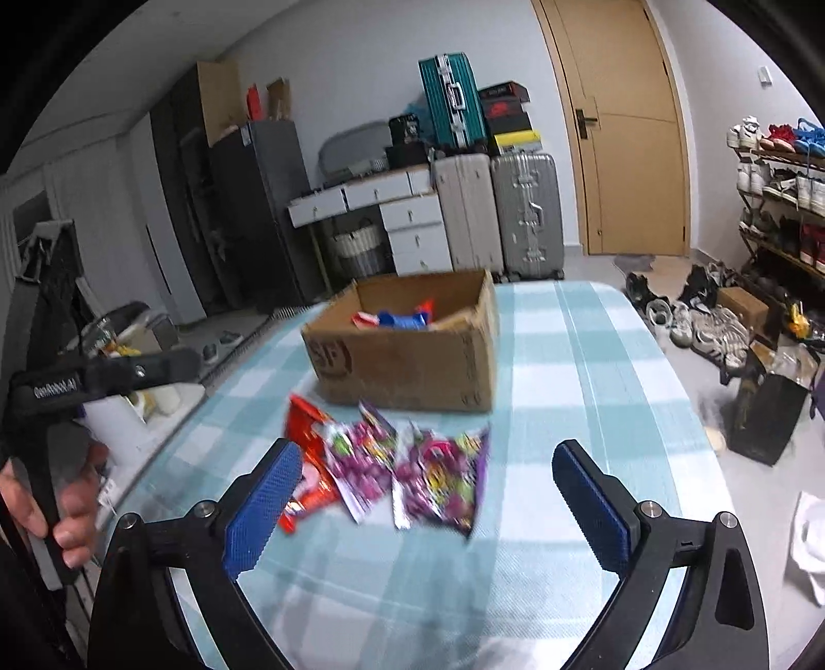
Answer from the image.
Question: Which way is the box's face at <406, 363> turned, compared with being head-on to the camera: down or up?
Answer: down

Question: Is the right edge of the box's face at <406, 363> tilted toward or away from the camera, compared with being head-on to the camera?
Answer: toward the camera

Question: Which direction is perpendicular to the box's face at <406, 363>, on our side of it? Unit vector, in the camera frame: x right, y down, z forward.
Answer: (-0.32, 0.49, -0.81)

